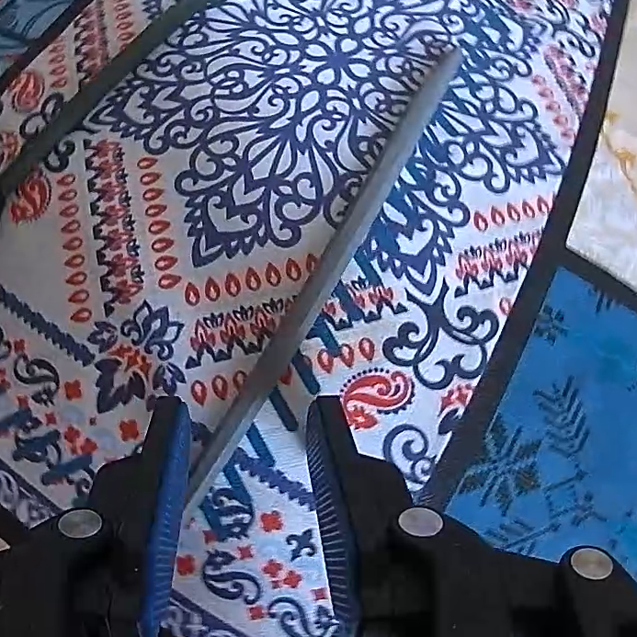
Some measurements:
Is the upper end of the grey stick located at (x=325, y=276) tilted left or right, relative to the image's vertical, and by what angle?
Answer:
31 degrees right
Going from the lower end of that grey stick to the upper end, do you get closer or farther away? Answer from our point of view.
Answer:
Farther away
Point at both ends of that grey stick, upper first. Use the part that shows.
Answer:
(x=455, y=47) and (x=184, y=499)
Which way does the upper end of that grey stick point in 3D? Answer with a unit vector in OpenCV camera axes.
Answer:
(0.50, -0.83, 0.25)
